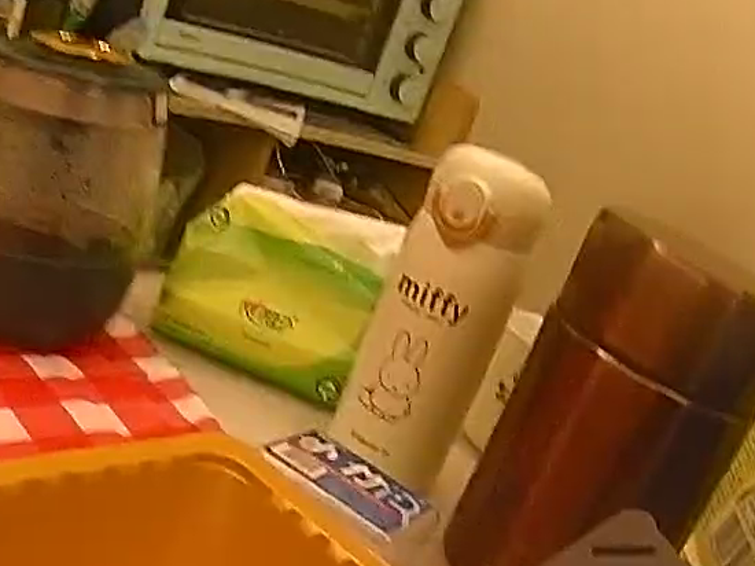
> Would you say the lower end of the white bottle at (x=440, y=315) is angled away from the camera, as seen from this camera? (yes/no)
Yes.
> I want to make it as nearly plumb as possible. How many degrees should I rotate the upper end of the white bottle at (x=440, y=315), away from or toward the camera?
0°.
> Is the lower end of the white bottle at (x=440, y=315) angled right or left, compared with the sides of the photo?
Left.
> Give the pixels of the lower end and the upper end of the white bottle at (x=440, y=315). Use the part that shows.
(x=373, y=474) and (x=505, y=156)
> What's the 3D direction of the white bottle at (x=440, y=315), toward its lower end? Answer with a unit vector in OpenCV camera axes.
[-0.35, 0.90, 0.27]
